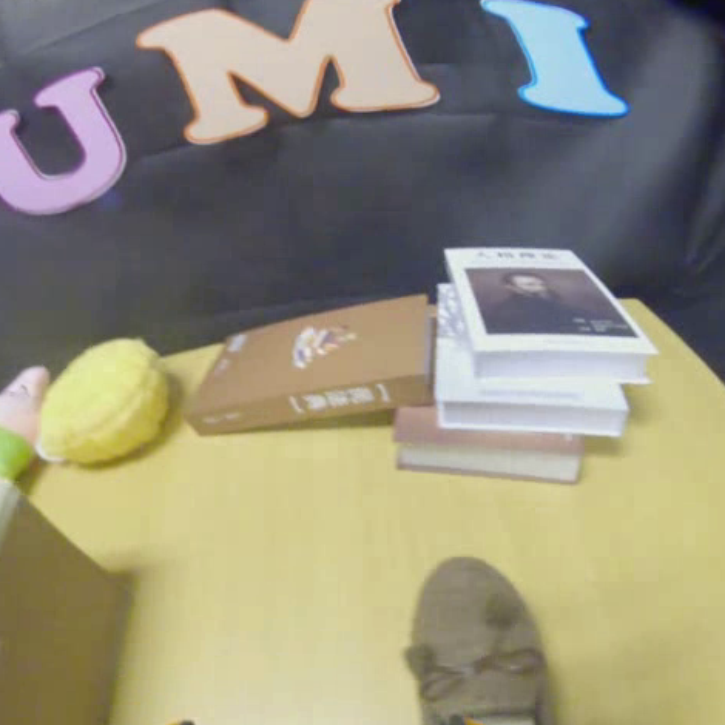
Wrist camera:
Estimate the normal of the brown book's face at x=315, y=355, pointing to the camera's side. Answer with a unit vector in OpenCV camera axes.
x=-0.31, y=-0.81, z=-0.50
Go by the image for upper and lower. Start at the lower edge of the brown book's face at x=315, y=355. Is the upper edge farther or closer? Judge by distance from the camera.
farther
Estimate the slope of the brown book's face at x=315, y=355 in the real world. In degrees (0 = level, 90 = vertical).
8°
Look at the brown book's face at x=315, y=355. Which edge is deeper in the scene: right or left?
left
